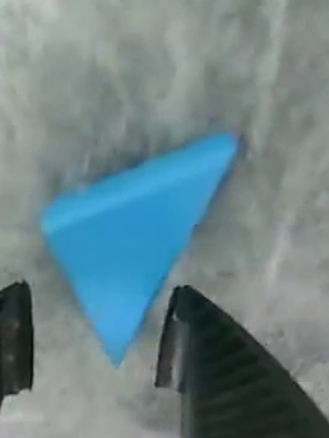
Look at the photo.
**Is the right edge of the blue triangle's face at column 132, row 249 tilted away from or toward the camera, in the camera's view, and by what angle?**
3° away.

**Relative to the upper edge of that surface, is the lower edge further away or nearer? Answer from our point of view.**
Further away.

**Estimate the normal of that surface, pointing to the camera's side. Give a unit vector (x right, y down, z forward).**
(0.09, 0.44, -0.89)

